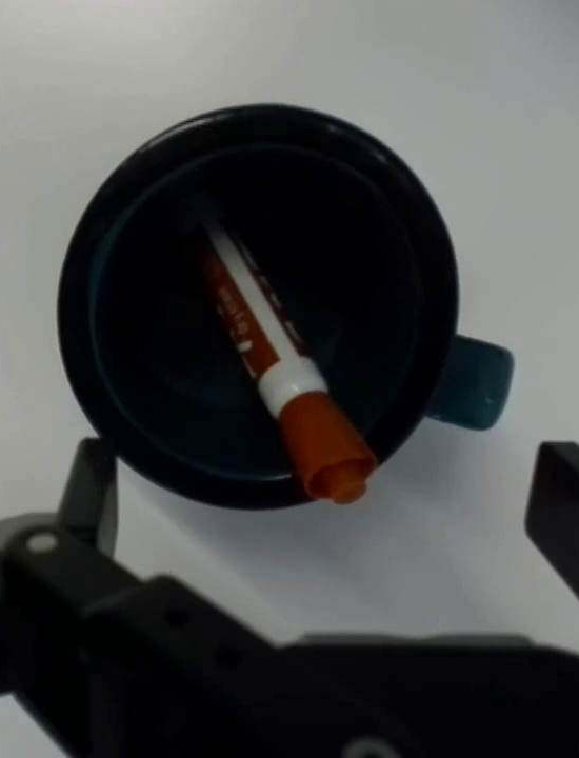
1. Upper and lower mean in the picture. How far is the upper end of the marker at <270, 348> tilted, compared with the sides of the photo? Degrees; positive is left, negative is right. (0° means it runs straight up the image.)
29
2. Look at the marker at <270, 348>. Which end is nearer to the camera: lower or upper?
Lower
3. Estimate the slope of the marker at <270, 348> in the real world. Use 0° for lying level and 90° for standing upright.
47°
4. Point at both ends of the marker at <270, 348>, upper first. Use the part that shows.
<188, 197> and <353, 500>
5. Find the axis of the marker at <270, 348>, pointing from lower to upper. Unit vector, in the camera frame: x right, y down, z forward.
[-0.38, -0.71, 0.59]
